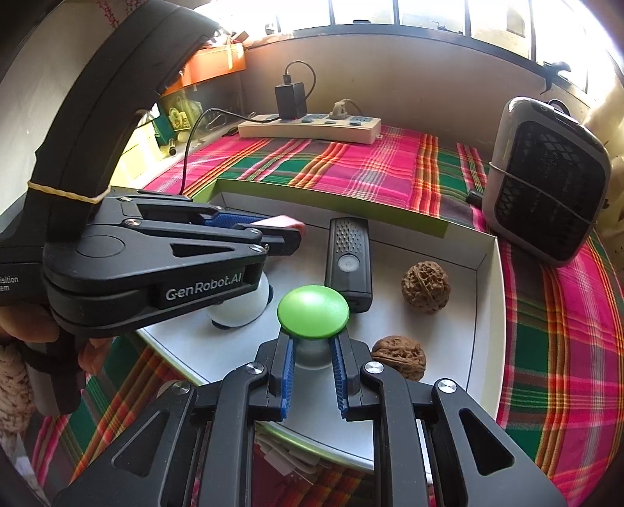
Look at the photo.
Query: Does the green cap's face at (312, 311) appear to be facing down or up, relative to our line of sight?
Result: Up
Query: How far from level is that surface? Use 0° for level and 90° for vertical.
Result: 7 degrees
